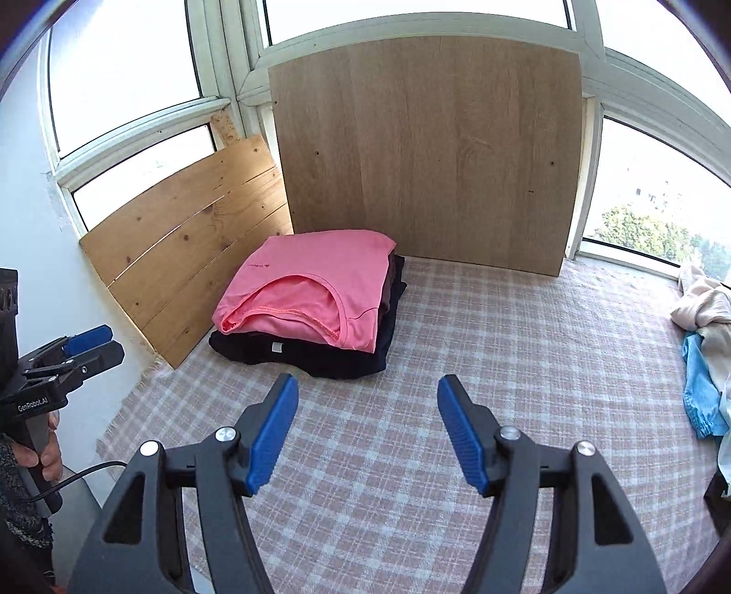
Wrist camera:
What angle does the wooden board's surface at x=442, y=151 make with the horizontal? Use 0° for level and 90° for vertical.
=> 84 degrees
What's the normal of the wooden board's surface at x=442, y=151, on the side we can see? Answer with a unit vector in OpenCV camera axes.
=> [-0.35, 0.58, -0.74]
